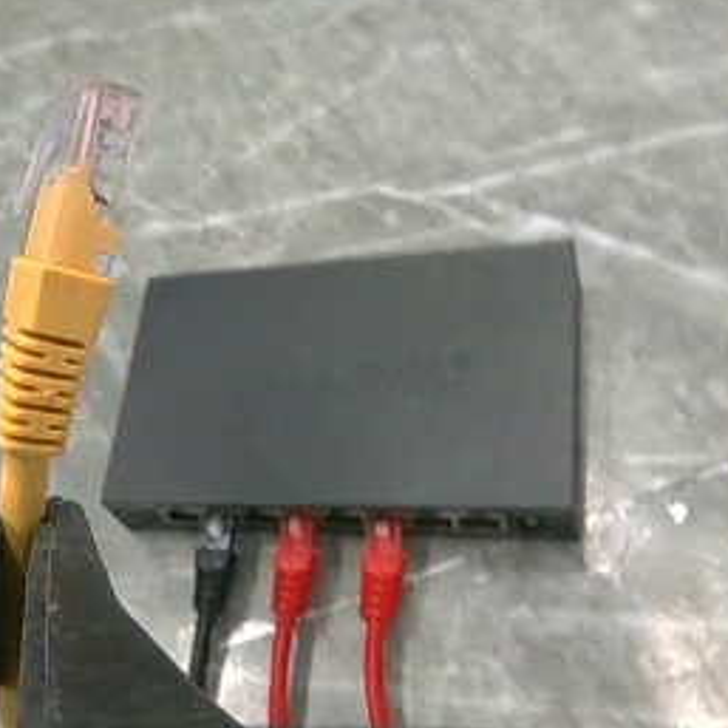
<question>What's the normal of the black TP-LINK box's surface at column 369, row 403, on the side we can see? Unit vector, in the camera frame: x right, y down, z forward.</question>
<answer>[-0.23, -0.50, -0.83]</answer>
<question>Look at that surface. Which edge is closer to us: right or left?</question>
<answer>right</answer>
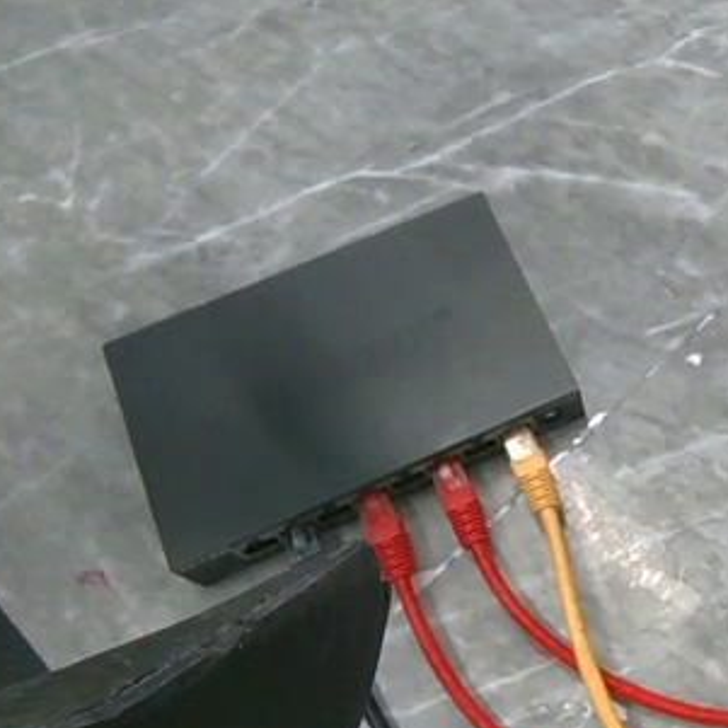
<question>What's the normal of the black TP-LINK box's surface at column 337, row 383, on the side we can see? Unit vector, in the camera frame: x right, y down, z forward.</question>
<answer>[-0.30, -0.42, -0.86]</answer>
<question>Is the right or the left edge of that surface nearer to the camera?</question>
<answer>right</answer>
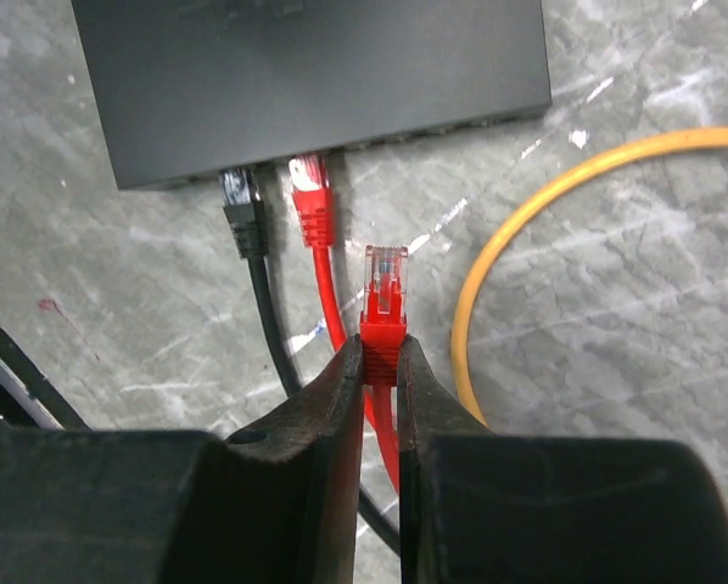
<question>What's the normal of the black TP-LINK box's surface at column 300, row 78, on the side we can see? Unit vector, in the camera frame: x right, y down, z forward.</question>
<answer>[-0.25, 0.20, -0.95]</answer>
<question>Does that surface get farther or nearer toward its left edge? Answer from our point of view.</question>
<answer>farther</answer>
